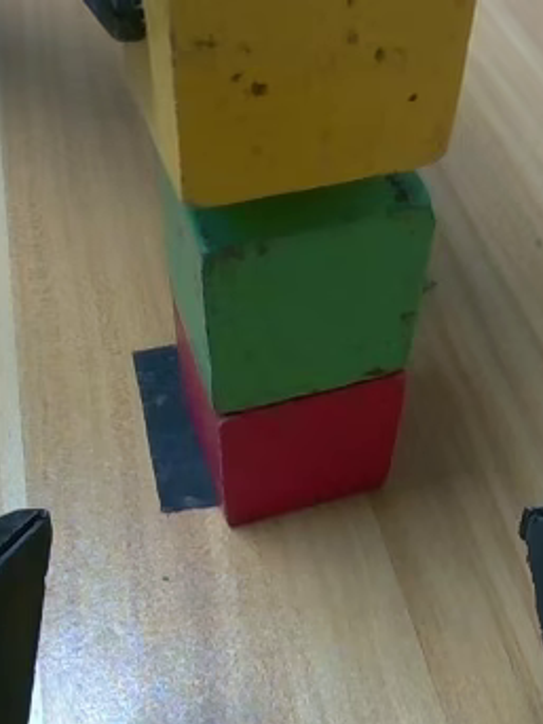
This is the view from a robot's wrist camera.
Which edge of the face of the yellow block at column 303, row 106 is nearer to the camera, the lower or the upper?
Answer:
The upper edge.
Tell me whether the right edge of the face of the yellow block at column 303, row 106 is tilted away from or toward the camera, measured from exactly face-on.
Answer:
Away from the camera.
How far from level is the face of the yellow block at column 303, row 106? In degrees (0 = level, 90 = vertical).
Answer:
87 degrees.
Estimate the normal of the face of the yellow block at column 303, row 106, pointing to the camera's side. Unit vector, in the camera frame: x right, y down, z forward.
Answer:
[0.25, 0.67, -0.69]
